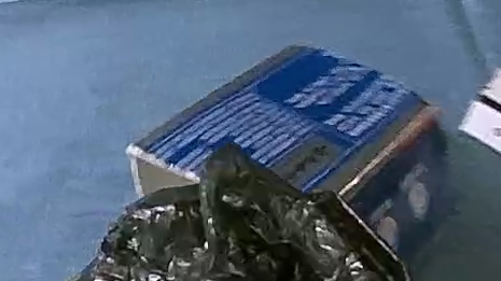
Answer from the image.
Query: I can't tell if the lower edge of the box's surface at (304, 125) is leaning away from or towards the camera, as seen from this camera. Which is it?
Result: towards the camera
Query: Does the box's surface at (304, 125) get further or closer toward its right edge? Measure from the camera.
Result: further
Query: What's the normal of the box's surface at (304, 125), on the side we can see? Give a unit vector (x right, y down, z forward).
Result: x=0.08, y=-0.79, z=-0.61
